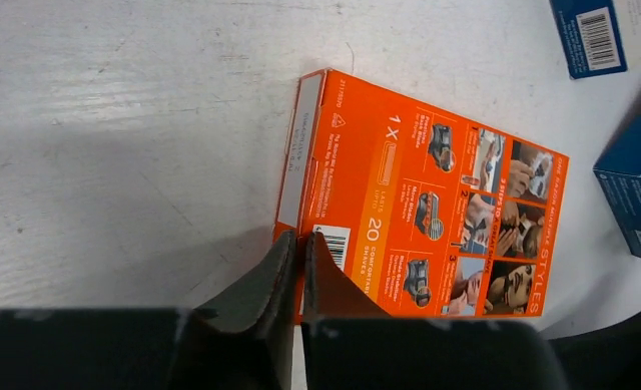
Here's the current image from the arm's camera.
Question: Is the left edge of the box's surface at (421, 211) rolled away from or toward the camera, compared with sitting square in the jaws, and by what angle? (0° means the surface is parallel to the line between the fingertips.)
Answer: Toward the camera by 30°

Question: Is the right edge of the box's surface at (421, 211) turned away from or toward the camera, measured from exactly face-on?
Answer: Away from the camera

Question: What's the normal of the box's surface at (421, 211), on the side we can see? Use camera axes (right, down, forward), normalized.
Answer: x=0.49, y=0.11, z=-0.87

